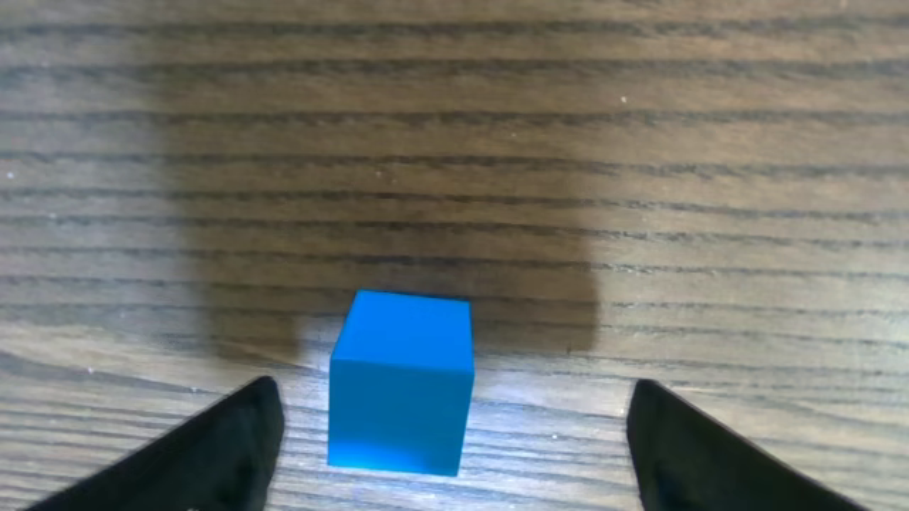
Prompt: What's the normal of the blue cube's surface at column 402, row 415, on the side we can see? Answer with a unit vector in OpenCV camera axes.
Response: (0.02, 0.30, -0.95)

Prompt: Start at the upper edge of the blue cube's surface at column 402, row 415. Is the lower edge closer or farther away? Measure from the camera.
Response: Farther away.

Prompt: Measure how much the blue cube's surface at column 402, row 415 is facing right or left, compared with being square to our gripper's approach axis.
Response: 2° right.

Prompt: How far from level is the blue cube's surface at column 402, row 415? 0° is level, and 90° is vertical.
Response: 2°.

